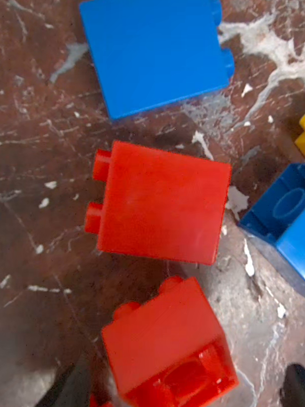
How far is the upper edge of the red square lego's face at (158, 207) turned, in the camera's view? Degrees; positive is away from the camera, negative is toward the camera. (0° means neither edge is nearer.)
-9
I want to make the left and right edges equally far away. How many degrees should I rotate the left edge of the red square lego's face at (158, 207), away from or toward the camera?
turn it away from the camera by 8°
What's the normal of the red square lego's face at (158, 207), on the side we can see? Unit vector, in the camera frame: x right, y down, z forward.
x=0.12, y=0.15, z=-0.98
